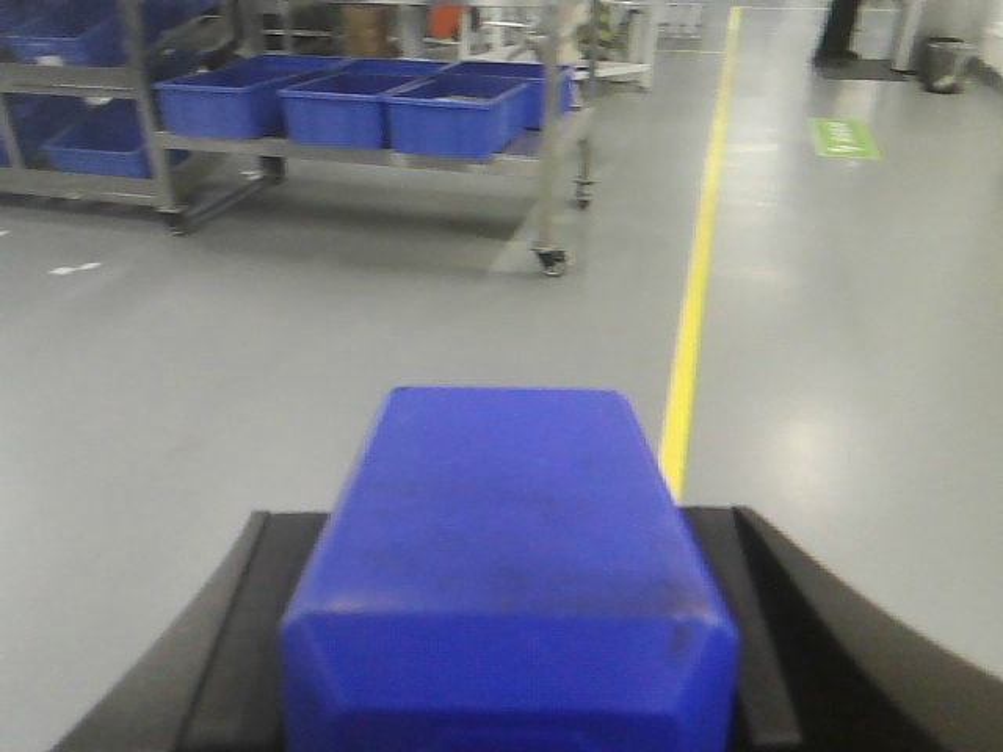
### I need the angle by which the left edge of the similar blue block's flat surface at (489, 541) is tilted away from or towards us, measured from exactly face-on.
0 degrees

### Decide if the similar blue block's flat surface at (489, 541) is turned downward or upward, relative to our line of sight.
Up

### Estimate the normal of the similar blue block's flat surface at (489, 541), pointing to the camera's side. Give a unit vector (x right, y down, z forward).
[0.00, -0.92, -0.40]

